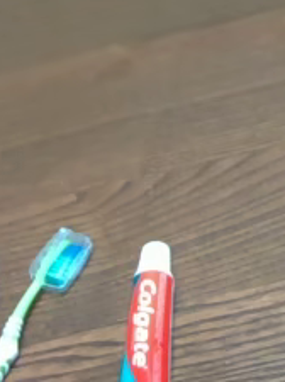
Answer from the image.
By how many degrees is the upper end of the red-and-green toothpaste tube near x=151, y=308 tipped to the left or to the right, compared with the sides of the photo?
6° right.

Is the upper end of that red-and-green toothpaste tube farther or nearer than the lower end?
Farther.

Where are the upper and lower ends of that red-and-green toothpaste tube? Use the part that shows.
x=158, y=241 and x=144, y=381

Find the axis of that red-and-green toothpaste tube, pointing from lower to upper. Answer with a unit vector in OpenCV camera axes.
[0.09, -0.73, 0.67]

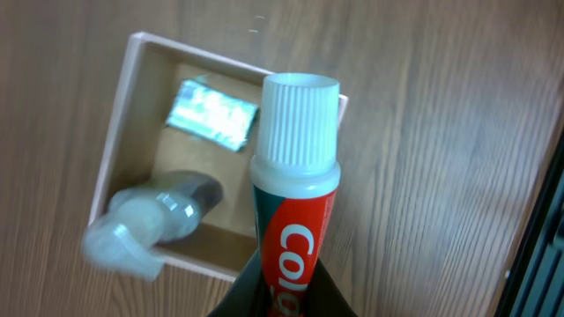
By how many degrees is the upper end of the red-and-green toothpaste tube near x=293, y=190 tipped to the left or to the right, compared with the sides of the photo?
6° right.

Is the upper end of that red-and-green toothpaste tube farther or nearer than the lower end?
Nearer.

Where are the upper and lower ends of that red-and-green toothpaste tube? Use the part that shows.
x=305, y=73 and x=281, y=316

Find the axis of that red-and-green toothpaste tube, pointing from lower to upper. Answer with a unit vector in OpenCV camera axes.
[0.08, -0.97, -0.23]

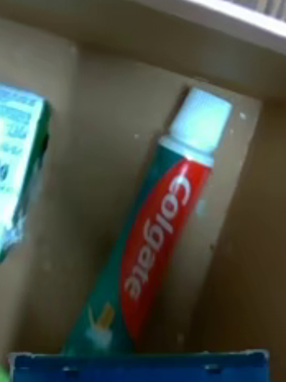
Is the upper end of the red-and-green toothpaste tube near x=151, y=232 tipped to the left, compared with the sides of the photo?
Nope.

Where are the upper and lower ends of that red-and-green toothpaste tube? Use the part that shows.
x=213, y=95 and x=91, y=364

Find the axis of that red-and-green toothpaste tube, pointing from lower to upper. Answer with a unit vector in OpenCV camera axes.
[0.41, -0.91, -0.06]

